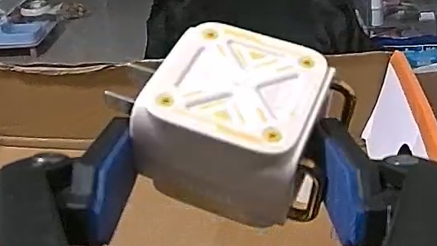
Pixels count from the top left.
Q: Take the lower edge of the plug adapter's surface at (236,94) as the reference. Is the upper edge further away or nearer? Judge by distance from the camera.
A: further away
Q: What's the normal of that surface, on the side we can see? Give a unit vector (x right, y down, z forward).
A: x=0.01, y=-0.66, z=-0.75
